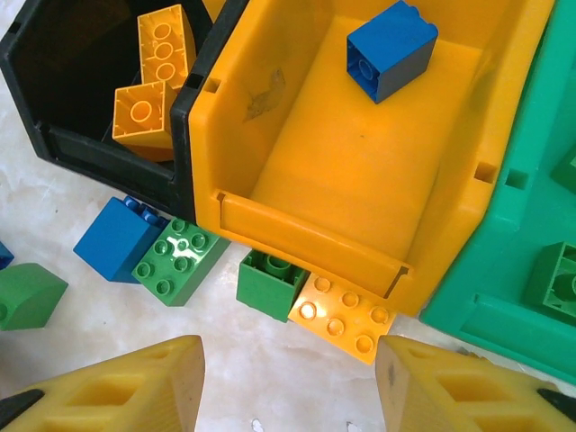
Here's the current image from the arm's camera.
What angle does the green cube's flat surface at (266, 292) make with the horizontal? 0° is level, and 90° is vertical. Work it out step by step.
Normal (right, down, forward): x=-0.40, y=0.46, z=-0.79
Up: x=-0.18, y=-0.21, z=-0.96
Result: 43 degrees

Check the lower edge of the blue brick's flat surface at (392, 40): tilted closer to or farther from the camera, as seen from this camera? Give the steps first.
Normal (right, down, forward): x=-0.16, y=-0.21, z=-0.97
Result: closer

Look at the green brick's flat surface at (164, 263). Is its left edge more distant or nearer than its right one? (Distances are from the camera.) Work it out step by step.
Normal (right, down, forward): x=-0.16, y=-0.22, z=-0.96
Result: more distant

